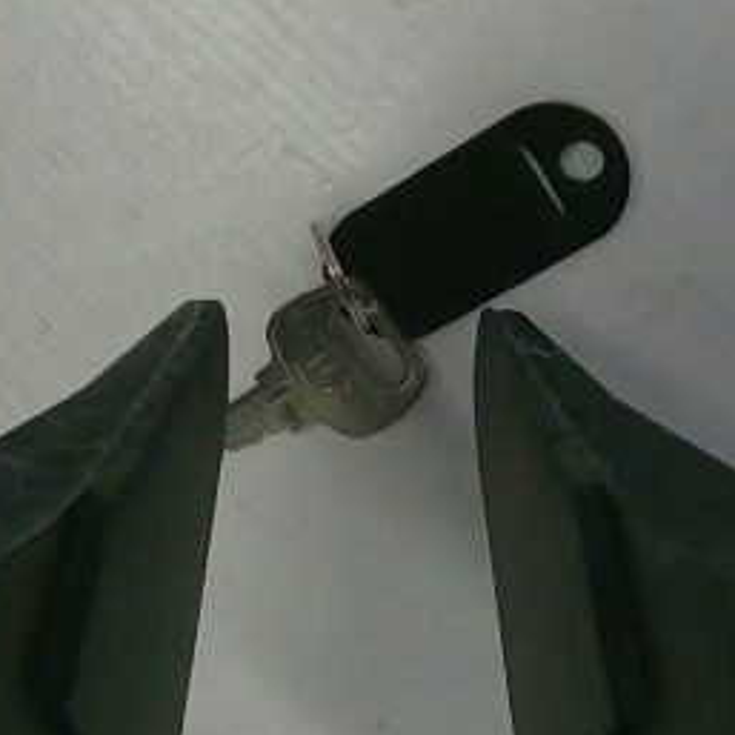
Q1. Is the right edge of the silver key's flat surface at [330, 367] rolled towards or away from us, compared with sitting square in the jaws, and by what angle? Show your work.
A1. Normal (right, down, forward): x=-0.25, y=0.38, z=-0.89
Line between the fingertips: x=1.00, y=0.00, z=0.00
Result: towards us by 15 degrees

